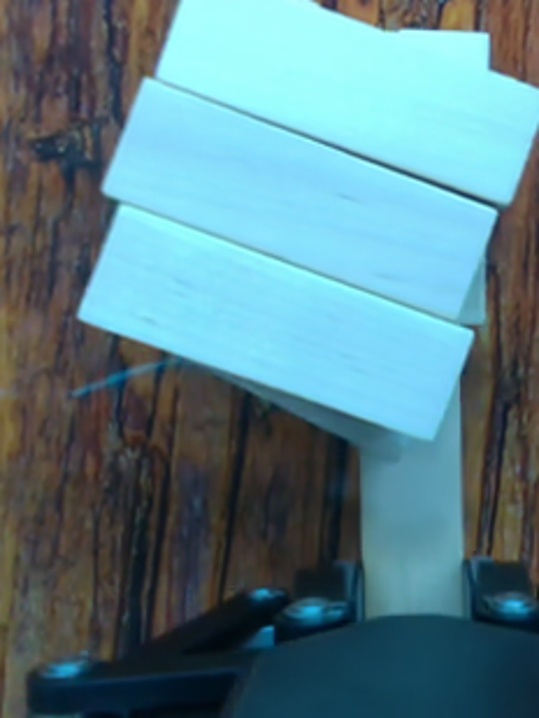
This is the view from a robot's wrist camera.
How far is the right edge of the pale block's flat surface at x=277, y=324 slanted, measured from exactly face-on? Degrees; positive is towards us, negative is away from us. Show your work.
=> Normal (right, down, forward): x=-0.09, y=0.10, z=-0.99
Result: 5
